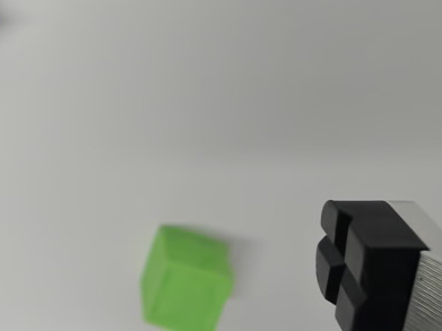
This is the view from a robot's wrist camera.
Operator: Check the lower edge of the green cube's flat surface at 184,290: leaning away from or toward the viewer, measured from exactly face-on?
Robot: Away from the viewer
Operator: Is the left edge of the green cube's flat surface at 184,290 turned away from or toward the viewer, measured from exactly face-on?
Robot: Toward the viewer
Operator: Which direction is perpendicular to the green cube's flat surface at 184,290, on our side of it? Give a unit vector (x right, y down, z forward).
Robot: [0.21, 0.42, -0.88]
